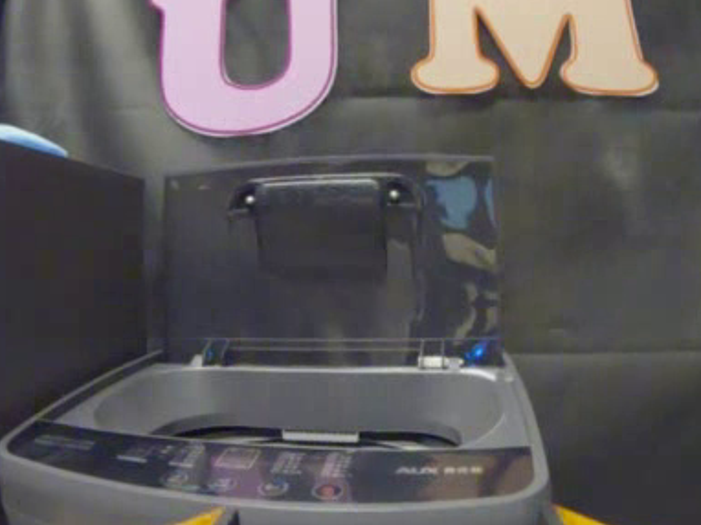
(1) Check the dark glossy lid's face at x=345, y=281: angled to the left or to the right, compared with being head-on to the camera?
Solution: to the left
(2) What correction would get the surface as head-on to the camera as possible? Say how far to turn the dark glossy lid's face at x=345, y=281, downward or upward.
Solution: turn it upward by 7°
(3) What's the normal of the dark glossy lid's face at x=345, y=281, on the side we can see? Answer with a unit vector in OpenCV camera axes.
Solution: (-0.17, 0.08, -0.98)
